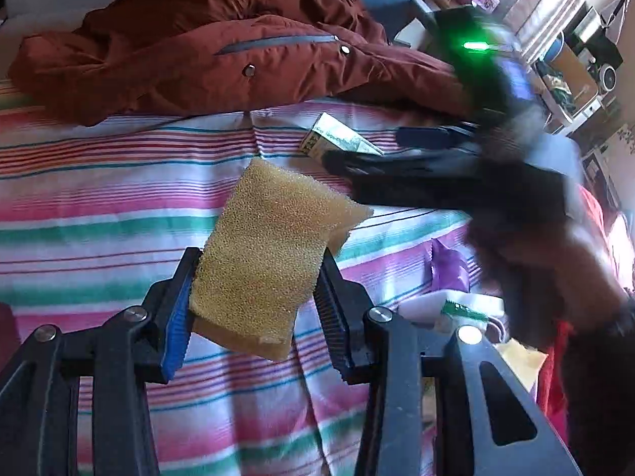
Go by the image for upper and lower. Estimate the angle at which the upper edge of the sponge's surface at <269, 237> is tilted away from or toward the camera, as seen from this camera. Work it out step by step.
Normal (right, down, forward): x=0.24, y=-0.43, z=-0.87
Result: Away by 25 degrees
